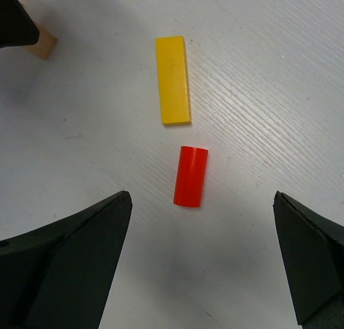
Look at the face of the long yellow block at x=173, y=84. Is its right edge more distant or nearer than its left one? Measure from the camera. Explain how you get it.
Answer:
Normal (right, down, forward): x=-0.23, y=0.01, z=-0.97
Result: Nearer.
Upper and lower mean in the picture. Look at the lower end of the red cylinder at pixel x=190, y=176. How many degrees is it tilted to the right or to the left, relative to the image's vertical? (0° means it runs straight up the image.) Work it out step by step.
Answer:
Ends: lower x=184, y=206; upper x=195, y=147
Result: Left by 11 degrees.
